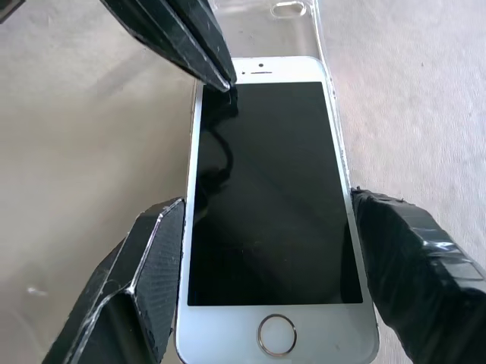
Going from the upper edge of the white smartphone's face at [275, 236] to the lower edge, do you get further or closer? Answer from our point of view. closer
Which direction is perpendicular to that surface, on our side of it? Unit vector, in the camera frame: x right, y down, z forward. (-0.05, -0.48, -0.87)
